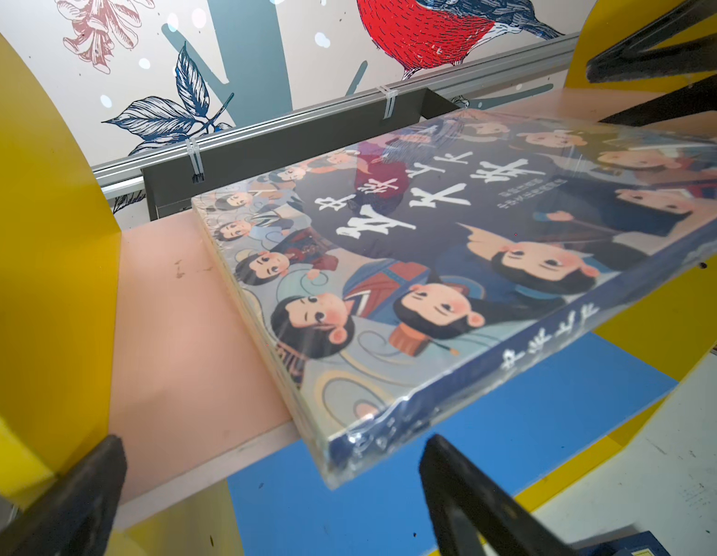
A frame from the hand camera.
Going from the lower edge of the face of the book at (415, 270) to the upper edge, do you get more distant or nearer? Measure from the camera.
more distant
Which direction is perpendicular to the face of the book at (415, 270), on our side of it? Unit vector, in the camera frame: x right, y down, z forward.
x=-0.03, y=-0.80, z=-0.60
